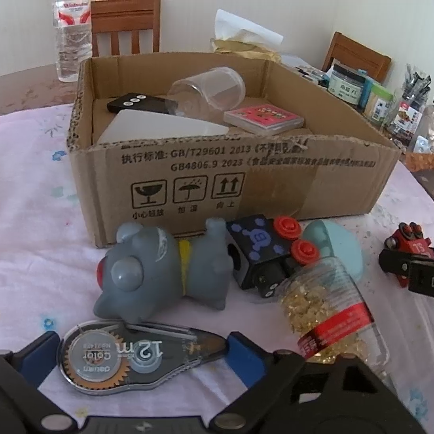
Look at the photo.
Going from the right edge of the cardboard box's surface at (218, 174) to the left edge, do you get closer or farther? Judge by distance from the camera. closer
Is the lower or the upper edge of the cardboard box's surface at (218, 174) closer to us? upper
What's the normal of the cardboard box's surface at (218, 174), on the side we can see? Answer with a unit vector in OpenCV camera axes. x=0.33, y=0.68, z=-0.66
